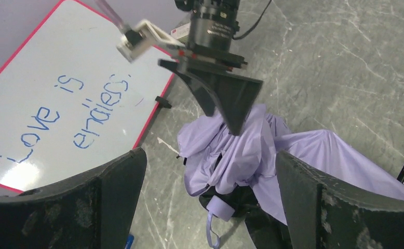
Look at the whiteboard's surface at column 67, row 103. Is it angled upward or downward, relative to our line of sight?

Up

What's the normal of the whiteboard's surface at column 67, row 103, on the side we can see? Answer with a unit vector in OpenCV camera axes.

(0.33, -0.19, -0.93)

